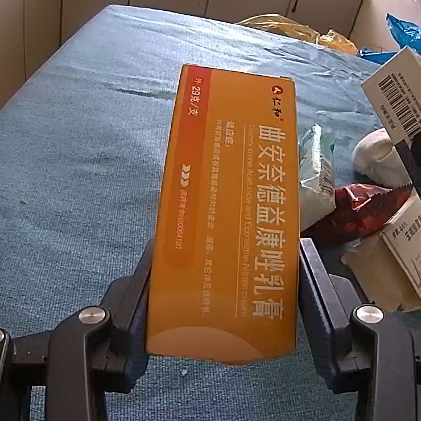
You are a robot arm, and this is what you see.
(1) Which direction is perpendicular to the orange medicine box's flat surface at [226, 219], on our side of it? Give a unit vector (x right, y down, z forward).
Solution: x=0.20, y=-0.33, z=-0.92
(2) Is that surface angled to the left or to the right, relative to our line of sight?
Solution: To the right
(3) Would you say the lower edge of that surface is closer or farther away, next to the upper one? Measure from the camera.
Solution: Closer
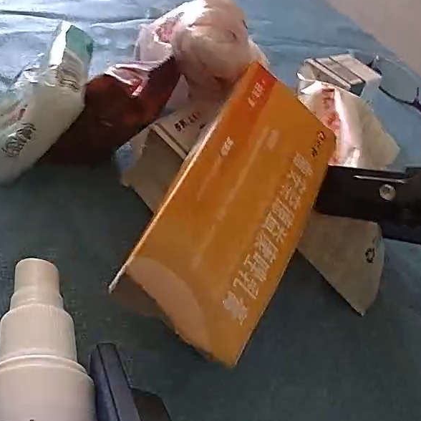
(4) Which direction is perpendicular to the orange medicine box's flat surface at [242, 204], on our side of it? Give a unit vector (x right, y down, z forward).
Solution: x=0.55, y=-0.27, z=-0.79
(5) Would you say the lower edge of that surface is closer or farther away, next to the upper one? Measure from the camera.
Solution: Closer
